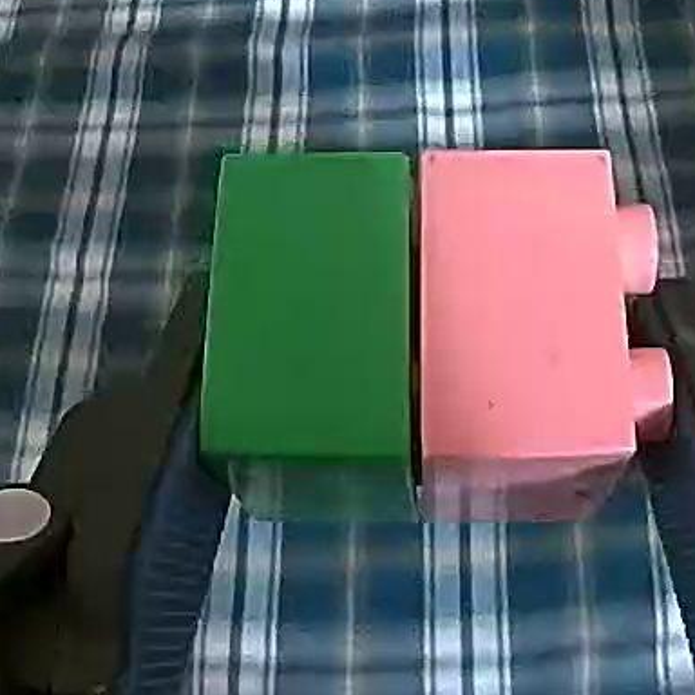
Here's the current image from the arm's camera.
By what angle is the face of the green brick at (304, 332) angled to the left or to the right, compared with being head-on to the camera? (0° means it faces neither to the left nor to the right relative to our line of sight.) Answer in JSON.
{"direction": "left", "degrees": 7}
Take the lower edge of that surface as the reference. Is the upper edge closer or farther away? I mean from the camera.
Farther away
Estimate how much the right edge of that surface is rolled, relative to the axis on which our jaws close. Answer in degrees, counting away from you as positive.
-2
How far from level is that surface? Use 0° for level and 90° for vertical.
5 degrees
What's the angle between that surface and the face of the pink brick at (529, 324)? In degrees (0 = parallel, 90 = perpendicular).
5 degrees
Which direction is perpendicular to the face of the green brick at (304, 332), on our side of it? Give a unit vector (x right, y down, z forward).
[-0.08, -0.37, -0.92]
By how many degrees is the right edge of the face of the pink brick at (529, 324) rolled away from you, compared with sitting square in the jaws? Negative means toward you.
3
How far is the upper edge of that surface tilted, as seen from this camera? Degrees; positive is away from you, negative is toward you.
22
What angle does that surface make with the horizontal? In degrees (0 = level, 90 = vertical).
9 degrees
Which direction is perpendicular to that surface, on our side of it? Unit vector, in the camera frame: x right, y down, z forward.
[-0.01, -0.35, -0.94]
